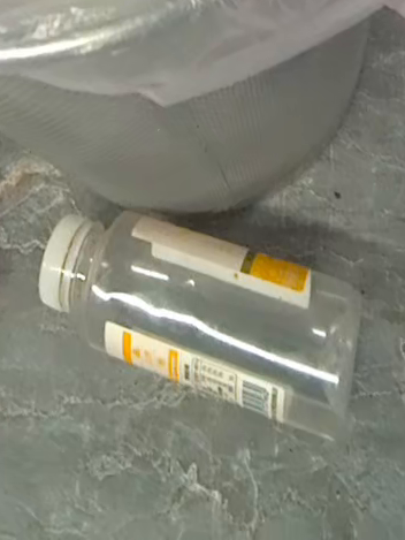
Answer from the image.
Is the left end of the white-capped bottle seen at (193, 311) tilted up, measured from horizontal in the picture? Yes.
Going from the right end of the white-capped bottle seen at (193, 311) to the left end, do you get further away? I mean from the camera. Yes.
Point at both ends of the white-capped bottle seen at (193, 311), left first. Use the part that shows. (44, 250) and (353, 376)
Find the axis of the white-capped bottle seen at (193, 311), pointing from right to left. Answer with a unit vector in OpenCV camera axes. (-0.93, -0.29, 0.23)
